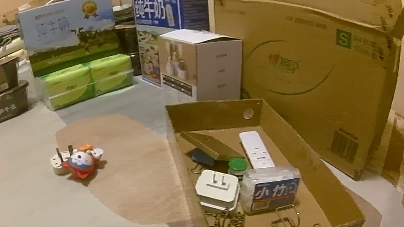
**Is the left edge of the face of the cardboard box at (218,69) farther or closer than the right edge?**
closer

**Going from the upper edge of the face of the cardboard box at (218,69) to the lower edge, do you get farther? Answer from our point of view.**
yes

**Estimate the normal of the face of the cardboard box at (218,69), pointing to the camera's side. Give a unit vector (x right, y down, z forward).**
(0.64, 0.34, -0.69)

